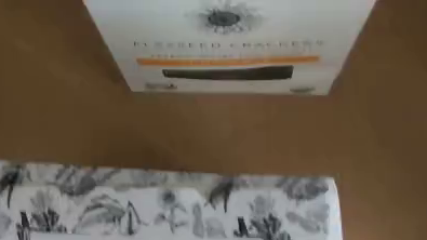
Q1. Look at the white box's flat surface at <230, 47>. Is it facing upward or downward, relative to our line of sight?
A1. Downward

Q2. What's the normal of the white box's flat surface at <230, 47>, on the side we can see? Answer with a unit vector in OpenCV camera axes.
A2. [-0.01, 0.97, -0.24]

